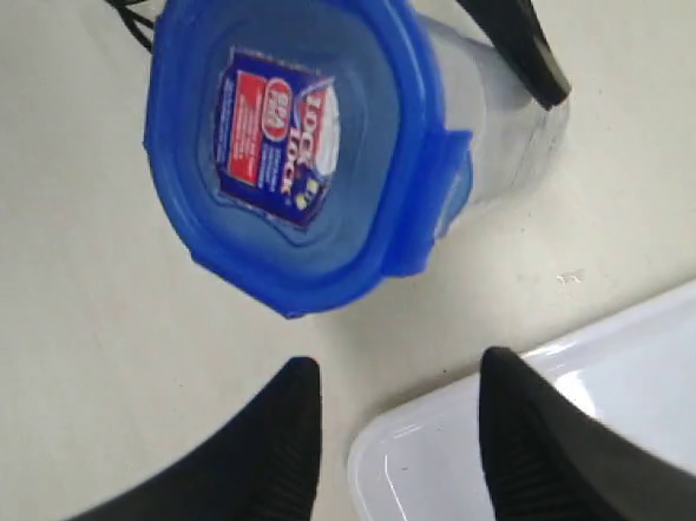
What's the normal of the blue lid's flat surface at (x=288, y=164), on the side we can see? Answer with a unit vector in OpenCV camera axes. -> [-0.47, 0.15, -0.87]
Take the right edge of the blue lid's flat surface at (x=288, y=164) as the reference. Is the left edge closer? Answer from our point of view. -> no
